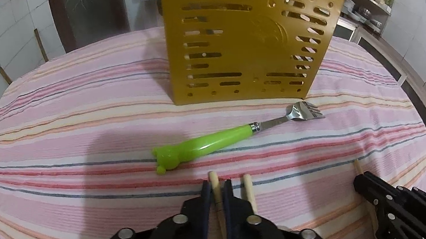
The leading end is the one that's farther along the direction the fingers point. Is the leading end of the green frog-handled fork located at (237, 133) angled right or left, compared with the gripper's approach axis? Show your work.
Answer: Ends: right (320, 104); left (153, 163)
Axis, left to right (right, down, forward): x=0.90, y=-0.28, z=0.34
Fingers: x=0.01, y=-0.14, z=0.99
Result: right
